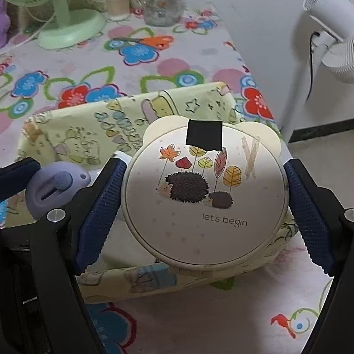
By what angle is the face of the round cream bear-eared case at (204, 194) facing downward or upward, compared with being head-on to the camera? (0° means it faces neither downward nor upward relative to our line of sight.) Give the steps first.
Normal (right, down, forward): [-0.12, -0.47, -0.87]
Result: 24° up

